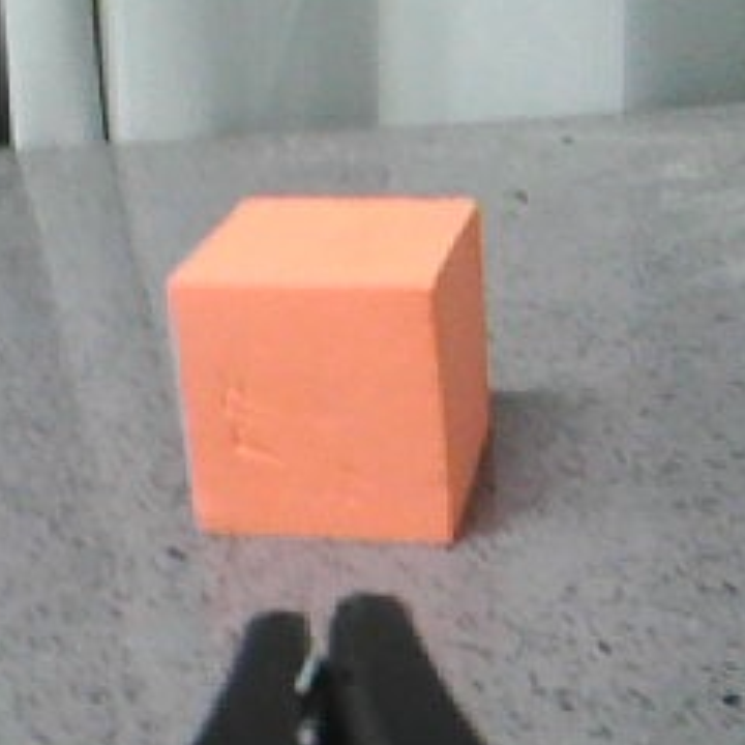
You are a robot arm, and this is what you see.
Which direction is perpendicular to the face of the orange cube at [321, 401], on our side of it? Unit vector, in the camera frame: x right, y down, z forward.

x=-0.21, y=0.40, z=-0.89

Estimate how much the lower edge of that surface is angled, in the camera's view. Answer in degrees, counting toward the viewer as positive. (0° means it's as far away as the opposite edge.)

-26

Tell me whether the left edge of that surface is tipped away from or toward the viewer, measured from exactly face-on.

Away from the viewer.

